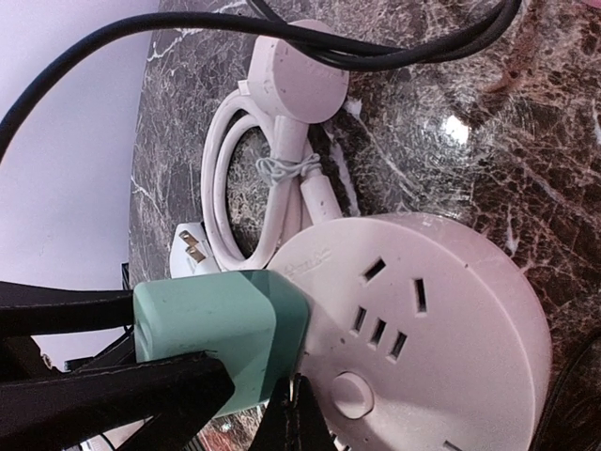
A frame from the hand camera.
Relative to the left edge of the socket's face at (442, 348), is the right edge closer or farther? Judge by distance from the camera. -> Closer.
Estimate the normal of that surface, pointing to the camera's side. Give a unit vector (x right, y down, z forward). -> (-0.75, -0.02, -0.66)
